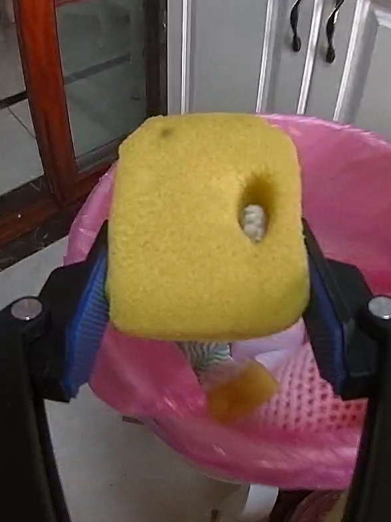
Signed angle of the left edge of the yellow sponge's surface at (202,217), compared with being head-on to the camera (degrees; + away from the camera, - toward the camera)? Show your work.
Normal (right, down, forward): (-0.05, -0.32, -0.95)
Result: 2
